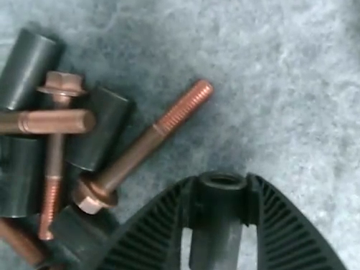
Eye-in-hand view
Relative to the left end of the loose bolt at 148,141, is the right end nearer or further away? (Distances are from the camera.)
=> Nearer
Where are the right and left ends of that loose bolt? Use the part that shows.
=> 208,82 and 80,209
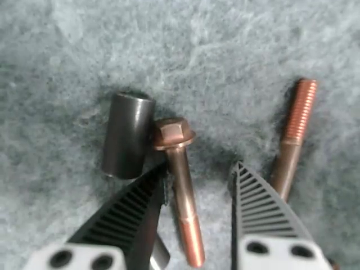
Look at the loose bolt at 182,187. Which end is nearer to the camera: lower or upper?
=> The upper end
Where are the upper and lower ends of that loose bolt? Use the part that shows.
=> 169,117 and 197,267
